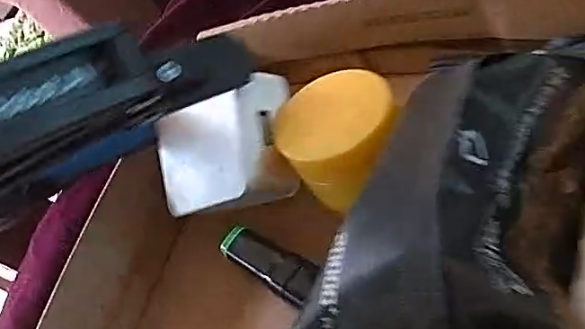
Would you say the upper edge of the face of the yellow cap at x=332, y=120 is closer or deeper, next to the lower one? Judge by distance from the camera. Deeper
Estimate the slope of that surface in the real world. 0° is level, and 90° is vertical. 4°
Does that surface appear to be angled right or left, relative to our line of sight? Left
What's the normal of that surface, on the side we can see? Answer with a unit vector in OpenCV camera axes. [-0.53, -0.52, -0.67]
